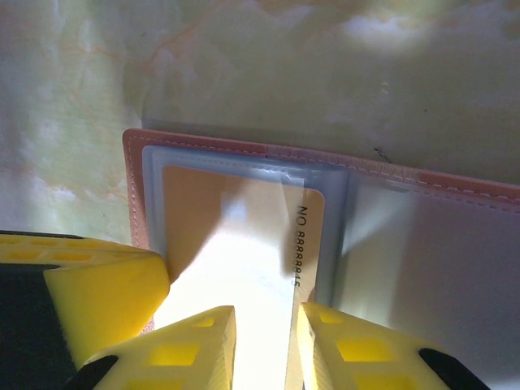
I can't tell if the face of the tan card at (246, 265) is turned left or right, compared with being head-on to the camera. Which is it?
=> left
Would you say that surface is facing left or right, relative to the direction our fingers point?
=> left
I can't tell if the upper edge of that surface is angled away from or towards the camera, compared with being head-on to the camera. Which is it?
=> towards the camera
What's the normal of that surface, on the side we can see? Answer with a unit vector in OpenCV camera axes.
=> (-0.47, 0.27, -0.84)
